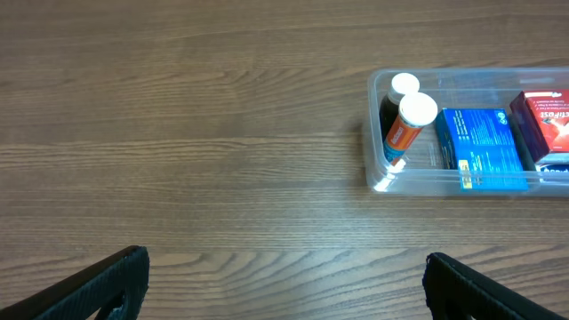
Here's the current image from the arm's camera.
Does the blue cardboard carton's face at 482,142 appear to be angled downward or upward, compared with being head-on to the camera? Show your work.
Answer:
Normal (right, down, forward): x=-0.03, y=-0.42, z=-0.91
Result: Up.
